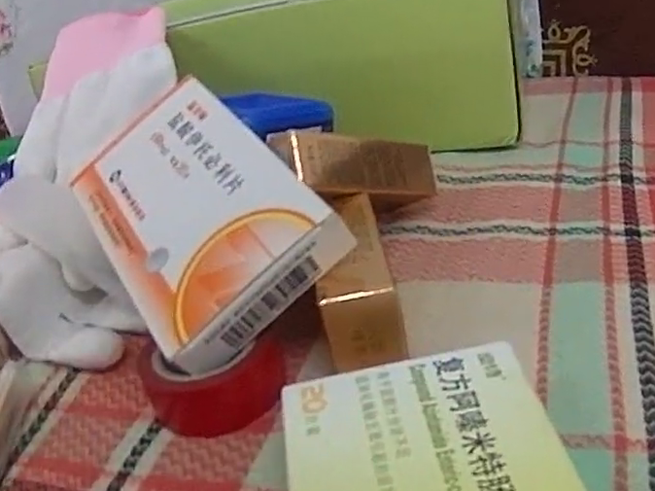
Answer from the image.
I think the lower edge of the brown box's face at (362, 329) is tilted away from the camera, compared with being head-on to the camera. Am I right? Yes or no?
Yes

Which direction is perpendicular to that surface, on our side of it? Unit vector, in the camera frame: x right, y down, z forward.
x=-0.03, y=0.36, z=-0.93

